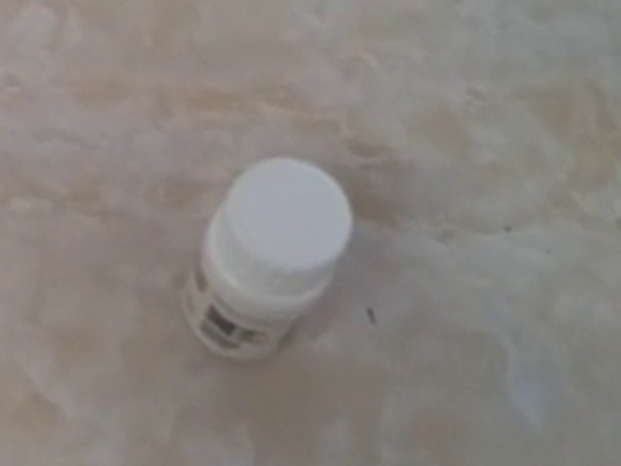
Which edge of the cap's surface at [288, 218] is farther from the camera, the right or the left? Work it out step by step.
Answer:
Normal (right, down, forward): [0.20, -0.40, -0.90]
Result: Right
